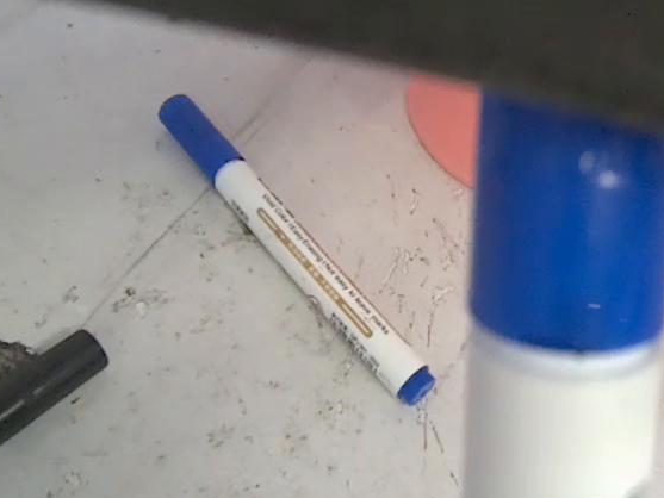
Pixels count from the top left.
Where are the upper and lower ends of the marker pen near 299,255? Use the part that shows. 167,100 and 423,399
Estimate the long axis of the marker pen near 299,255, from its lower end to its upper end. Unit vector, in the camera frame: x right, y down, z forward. (-0.62, -0.68, 0.39)
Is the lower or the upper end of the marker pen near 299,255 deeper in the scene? The upper end
